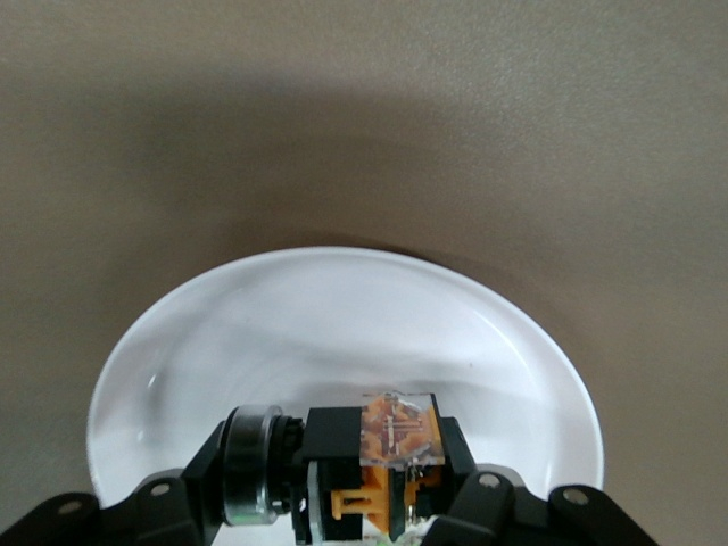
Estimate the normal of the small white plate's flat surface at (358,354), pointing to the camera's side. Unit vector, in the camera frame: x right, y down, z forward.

[-0.06, 0.35, -0.94]

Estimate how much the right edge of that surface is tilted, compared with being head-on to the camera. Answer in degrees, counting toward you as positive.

4

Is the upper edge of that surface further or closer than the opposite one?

closer

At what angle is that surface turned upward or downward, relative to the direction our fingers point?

14 degrees downward

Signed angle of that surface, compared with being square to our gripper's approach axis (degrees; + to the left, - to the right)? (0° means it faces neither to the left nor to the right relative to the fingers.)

4

